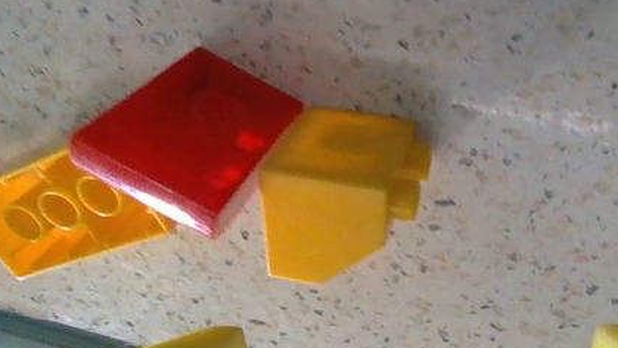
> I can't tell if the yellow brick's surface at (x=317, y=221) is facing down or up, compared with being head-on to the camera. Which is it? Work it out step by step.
Normal (right, down, forward): [-0.32, 0.53, -0.79]
Result: down
